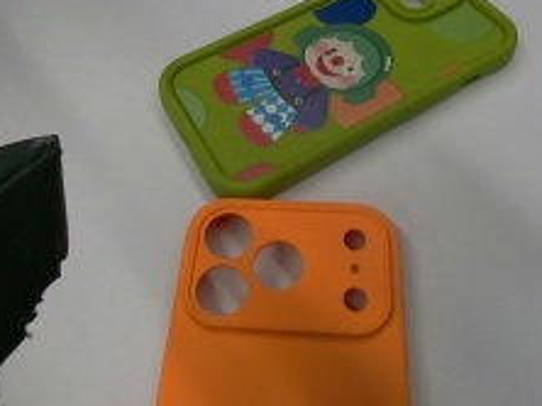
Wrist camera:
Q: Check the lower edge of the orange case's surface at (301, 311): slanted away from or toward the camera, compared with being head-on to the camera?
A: toward
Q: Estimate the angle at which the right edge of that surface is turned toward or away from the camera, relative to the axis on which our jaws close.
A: 5° toward
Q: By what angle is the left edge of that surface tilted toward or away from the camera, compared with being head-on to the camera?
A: 2° away
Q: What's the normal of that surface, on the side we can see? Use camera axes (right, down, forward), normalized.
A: x=-0.08, y=-0.41, z=-0.91
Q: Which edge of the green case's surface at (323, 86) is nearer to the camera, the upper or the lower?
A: lower
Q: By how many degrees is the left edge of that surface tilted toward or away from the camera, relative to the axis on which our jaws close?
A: 4° away
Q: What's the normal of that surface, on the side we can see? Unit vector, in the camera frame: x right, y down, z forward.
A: x=-0.06, y=-0.43, z=-0.90
